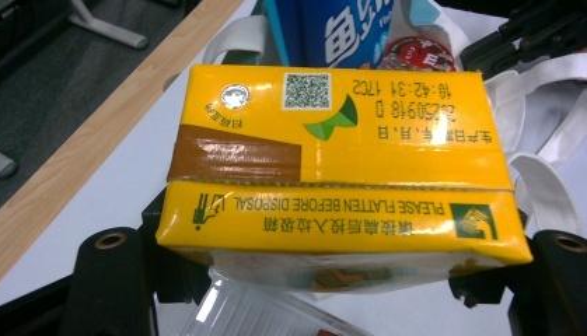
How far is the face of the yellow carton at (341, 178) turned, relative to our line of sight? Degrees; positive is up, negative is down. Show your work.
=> Normal (right, down, forward): x=0.00, y=-0.37, z=-0.93
Result: 20
